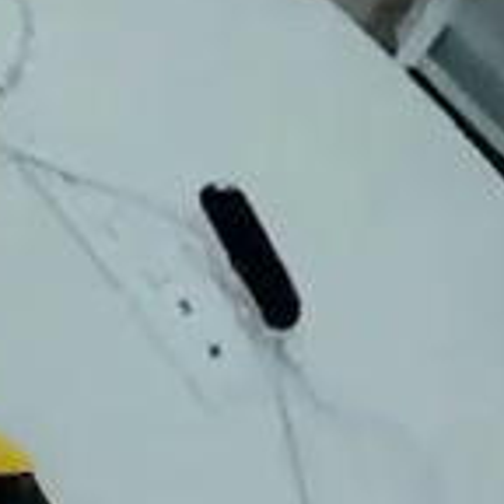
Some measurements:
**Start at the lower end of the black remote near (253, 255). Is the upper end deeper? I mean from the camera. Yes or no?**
yes

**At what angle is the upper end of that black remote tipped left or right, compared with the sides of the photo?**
28 degrees left

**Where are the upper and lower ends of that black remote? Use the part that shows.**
(213, 183) and (290, 328)

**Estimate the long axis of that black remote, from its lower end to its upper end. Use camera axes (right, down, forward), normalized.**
[-0.50, -0.81, 0.32]

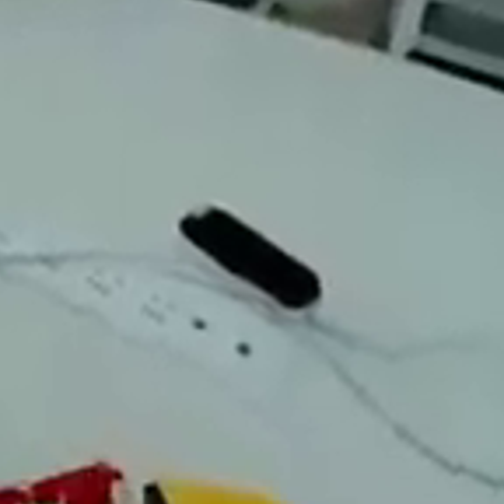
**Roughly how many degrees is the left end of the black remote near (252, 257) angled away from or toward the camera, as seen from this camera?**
27 degrees away

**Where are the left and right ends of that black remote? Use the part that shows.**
(186, 212) and (317, 303)

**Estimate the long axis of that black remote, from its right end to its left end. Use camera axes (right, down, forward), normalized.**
[-0.73, -0.50, 0.46]

